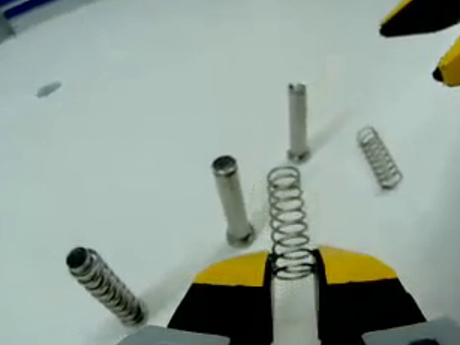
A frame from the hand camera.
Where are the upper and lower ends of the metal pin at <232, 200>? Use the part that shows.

<223, 155> and <242, 245>

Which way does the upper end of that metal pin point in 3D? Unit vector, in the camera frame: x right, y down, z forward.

[-0.14, -0.72, -0.68]

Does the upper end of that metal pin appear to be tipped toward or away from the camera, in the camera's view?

Toward

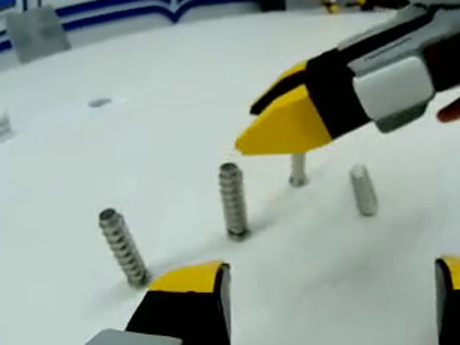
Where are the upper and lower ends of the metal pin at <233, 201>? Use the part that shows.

<229, 162> and <239, 239>

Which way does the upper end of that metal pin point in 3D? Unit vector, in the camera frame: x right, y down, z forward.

[-0.08, -0.82, -0.57]

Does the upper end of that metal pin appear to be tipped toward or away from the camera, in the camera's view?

Toward

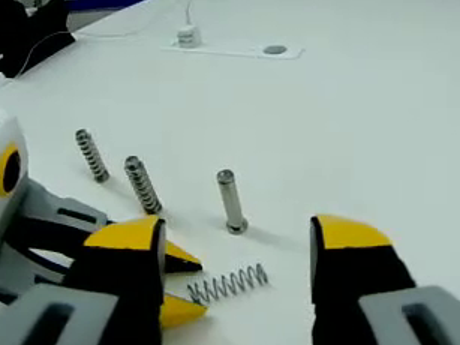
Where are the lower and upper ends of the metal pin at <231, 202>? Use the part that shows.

<239, 233> and <223, 169>

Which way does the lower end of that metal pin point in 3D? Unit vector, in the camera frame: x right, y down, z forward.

[0.15, 0.72, 0.68]

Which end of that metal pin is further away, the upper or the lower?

Lower

